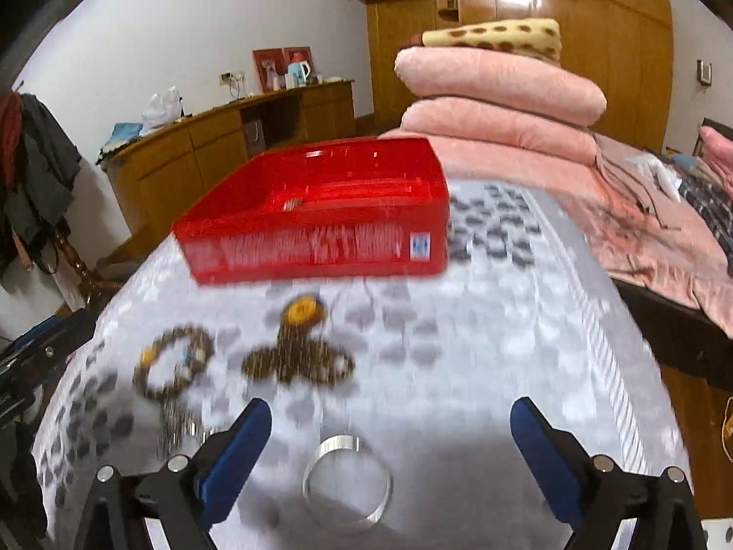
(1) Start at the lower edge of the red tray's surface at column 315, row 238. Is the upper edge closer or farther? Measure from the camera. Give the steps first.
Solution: Normal (right, down, forward): (-0.09, 0.60, -0.80)
Result: closer
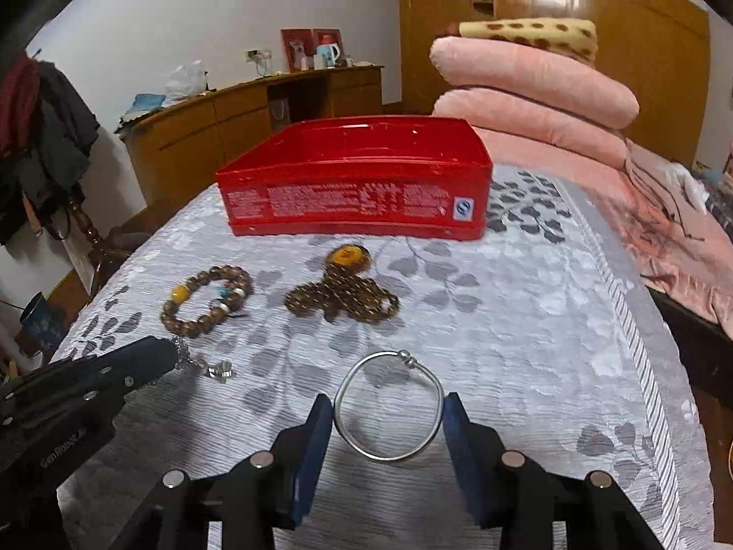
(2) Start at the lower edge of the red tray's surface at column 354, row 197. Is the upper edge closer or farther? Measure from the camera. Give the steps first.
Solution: Normal (right, down, forward): (-0.18, 0.62, -0.77)
Result: closer
